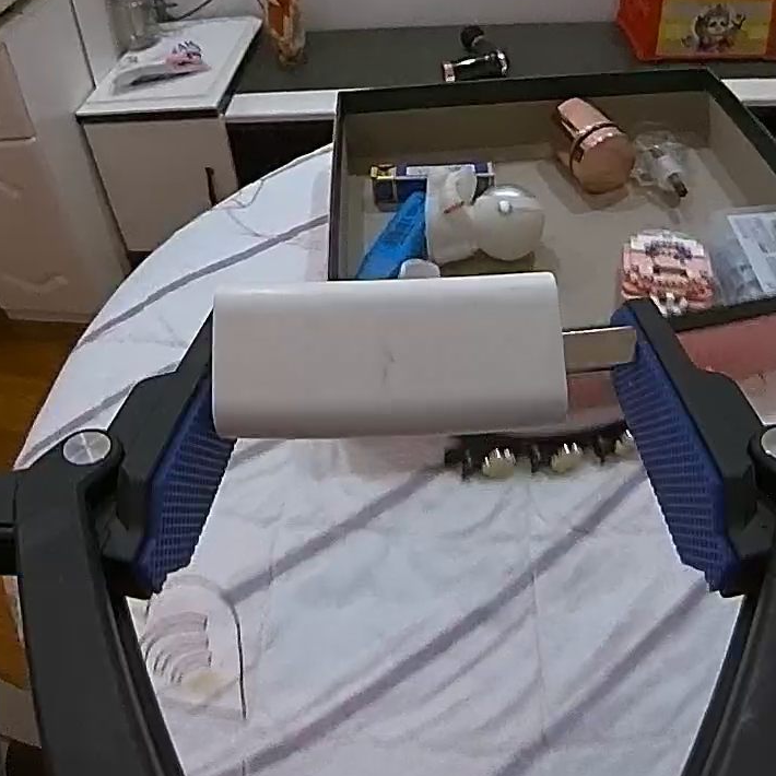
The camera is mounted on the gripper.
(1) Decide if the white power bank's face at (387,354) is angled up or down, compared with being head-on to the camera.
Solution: up
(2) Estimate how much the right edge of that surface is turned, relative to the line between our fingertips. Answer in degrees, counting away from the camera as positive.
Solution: 5
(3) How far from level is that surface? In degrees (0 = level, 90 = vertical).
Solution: 25°
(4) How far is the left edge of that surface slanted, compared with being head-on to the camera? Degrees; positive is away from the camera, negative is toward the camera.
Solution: -3
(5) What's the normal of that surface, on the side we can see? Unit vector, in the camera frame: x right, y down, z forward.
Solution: (0.04, -0.22, -0.98)
